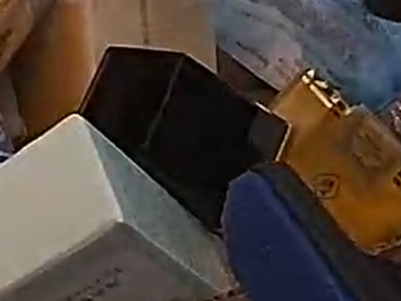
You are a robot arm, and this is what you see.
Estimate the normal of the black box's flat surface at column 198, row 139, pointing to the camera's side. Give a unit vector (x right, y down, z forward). [0.47, 0.15, -0.87]
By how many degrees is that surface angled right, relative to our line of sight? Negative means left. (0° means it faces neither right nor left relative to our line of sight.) 28
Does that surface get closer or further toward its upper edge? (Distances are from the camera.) closer
